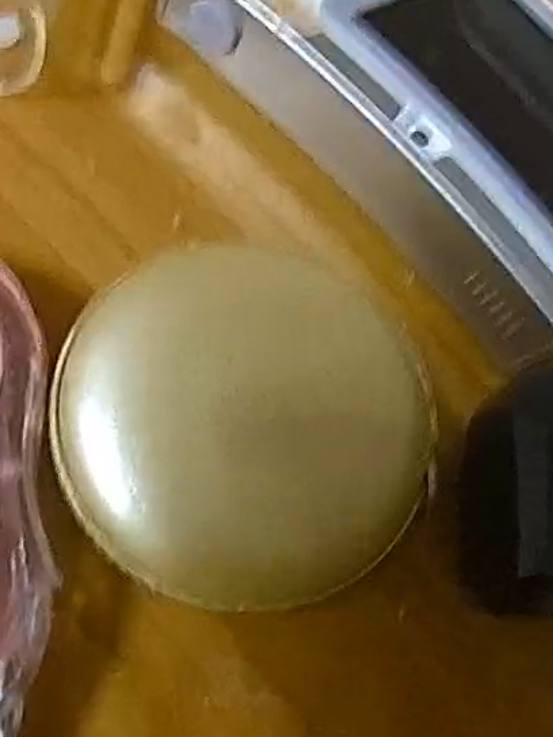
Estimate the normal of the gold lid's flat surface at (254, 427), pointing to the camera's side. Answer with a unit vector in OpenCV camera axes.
(0.26, -0.27, -0.93)
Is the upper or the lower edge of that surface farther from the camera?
upper
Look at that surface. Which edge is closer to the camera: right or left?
left
